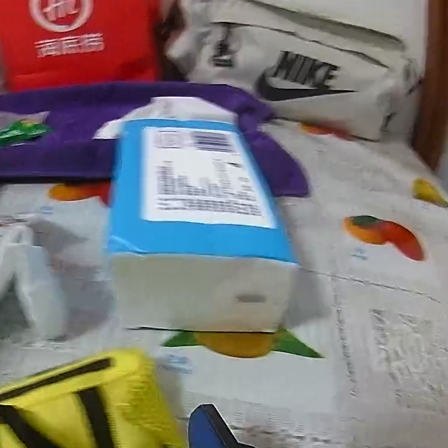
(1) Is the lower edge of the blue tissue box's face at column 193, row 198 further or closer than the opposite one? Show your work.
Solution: Normal (right, down, forward): (0.14, -0.78, -0.61)
Result: closer
